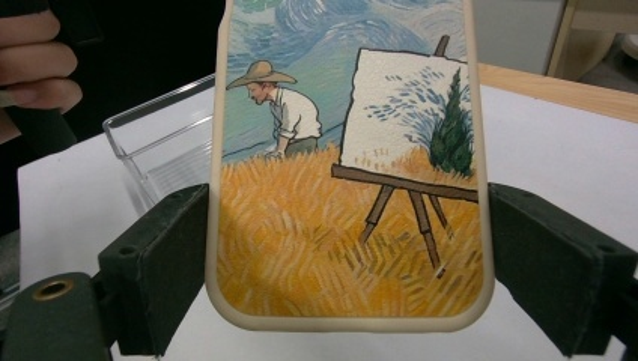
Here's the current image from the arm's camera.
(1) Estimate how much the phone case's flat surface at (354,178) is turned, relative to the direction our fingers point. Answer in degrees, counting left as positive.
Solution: 0
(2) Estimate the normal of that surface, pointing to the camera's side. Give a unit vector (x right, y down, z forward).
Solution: [0.02, -0.13, -0.99]
